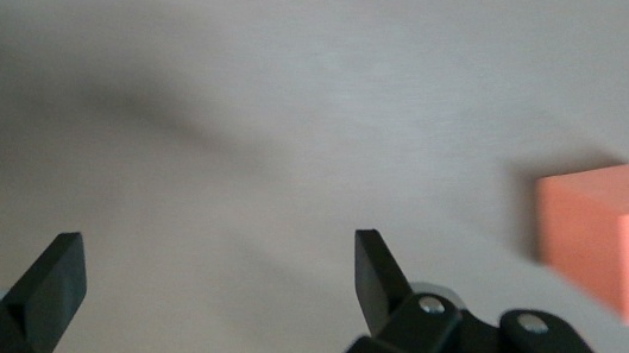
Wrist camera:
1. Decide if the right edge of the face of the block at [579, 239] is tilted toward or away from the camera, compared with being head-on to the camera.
toward
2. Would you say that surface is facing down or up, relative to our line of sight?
down
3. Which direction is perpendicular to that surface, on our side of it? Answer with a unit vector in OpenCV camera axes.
(-0.97, 0.15, -0.21)
